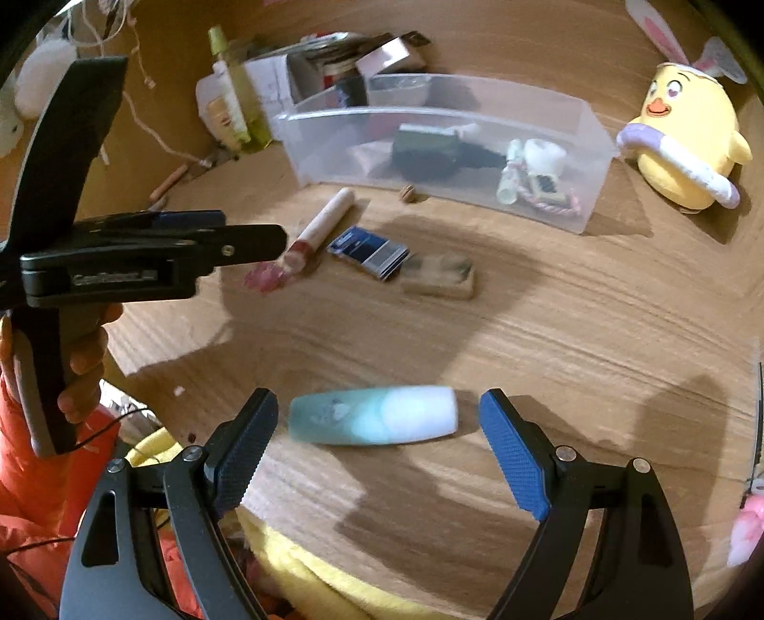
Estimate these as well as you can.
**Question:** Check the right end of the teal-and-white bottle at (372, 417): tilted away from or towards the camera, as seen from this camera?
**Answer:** towards

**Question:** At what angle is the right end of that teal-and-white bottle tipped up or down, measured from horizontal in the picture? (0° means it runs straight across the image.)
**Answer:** 4 degrees up

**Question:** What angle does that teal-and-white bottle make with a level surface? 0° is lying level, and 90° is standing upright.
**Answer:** 1 degree

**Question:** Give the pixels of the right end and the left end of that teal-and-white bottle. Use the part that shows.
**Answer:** (458, 408) and (286, 420)

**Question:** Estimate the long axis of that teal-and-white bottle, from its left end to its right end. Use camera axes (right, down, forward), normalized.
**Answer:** [0.99, -0.13, -0.11]

